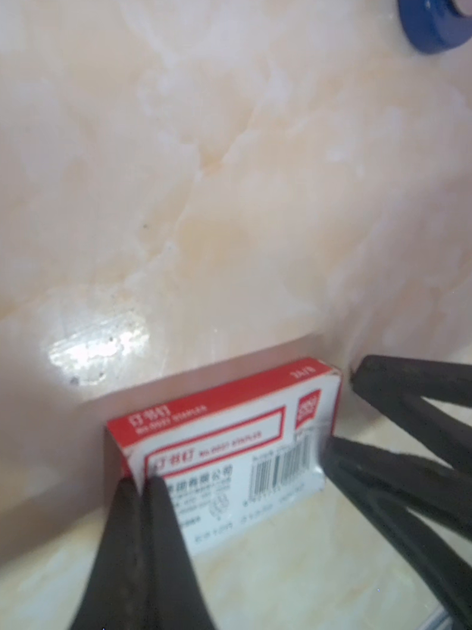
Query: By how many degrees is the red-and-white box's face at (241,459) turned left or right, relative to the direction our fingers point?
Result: 26 degrees right
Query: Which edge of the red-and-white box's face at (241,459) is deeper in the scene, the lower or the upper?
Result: the lower edge
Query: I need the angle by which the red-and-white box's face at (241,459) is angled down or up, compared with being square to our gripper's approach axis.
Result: 14 degrees up
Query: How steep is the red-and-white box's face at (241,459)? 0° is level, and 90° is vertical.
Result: 3 degrees
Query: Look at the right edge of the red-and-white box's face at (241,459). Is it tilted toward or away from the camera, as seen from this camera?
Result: away from the camera
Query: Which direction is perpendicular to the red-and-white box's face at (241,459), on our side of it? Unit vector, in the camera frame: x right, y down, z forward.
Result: (0.62, 0.28, -0.73)
